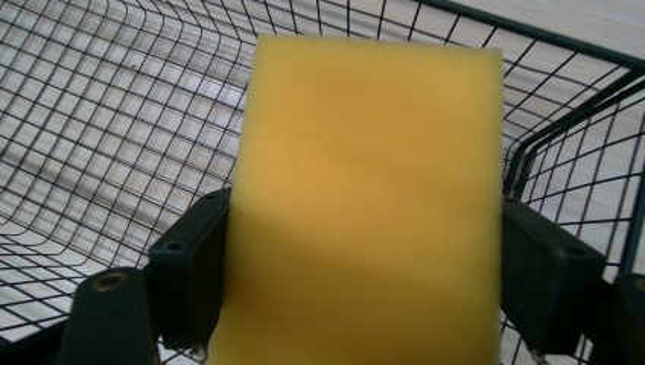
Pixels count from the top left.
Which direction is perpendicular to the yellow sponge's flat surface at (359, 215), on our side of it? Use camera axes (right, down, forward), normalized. x=-0.04, y=-0.10, z=-0.99
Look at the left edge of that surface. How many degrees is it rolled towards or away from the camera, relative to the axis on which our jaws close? away from the camera by 3°
